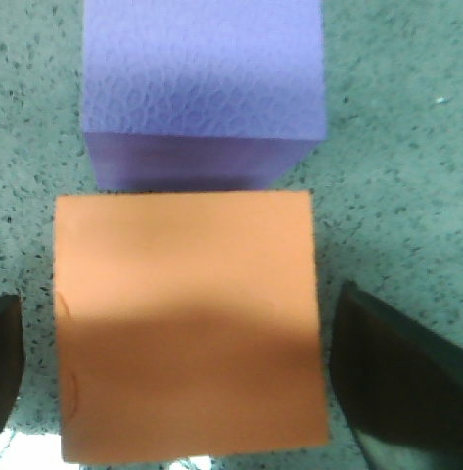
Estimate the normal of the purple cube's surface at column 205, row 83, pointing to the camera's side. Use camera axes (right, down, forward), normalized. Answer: [0.19, -0.10, -0.98]
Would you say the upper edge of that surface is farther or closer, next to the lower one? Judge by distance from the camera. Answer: farther
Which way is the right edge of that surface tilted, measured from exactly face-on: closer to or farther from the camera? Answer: farther
